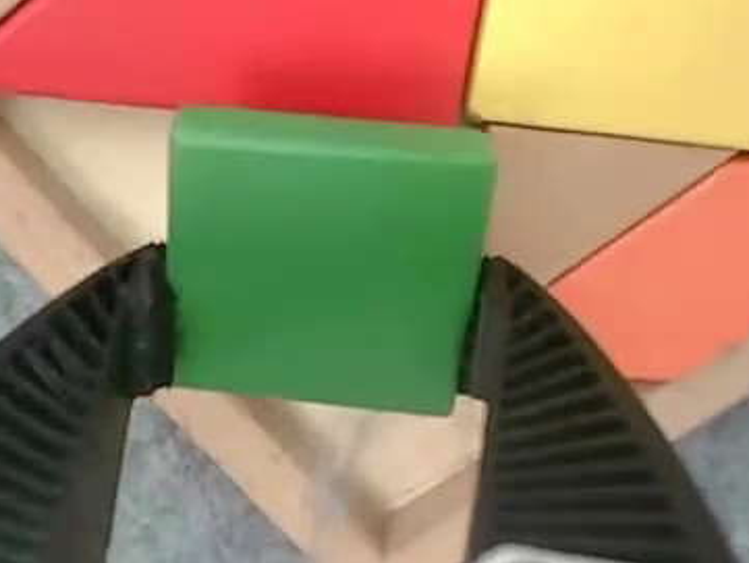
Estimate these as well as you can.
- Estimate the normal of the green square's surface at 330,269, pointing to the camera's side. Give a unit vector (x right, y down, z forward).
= (0.02, 0.50, -0.87)
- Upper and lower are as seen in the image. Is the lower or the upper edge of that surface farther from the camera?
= the lower edge
